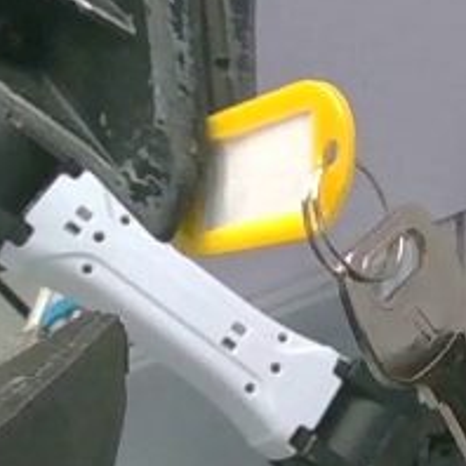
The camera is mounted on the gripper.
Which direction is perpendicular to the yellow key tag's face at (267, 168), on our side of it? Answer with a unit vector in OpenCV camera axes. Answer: [-0.82, -0.12, -0.57]
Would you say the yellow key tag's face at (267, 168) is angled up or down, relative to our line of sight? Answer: up
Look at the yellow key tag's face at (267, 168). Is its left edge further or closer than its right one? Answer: further
